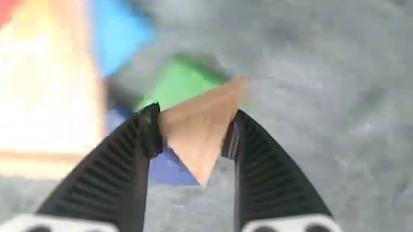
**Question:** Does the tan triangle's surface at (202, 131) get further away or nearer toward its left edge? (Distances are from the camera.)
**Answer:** nearer

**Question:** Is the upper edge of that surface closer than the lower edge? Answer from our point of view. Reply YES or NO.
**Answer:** YES

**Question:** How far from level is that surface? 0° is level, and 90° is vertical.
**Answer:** 13°

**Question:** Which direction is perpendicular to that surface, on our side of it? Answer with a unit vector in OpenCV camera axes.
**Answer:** x=0.18, y=0.52, z=-0.84

